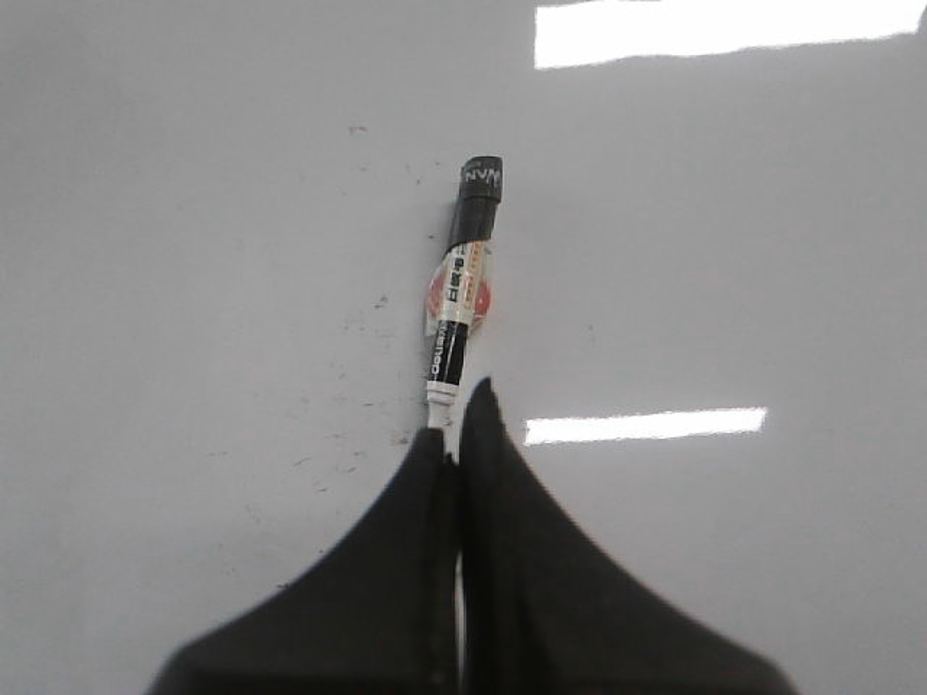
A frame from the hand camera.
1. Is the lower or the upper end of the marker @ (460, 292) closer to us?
The lower end.
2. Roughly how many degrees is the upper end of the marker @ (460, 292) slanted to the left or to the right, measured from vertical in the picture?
To the right by 11°.
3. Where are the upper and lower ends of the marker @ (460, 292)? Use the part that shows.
(486, 154) and (435, 427)
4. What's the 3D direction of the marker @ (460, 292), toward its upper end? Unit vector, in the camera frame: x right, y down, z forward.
(0.18, -0.98, 0.08)
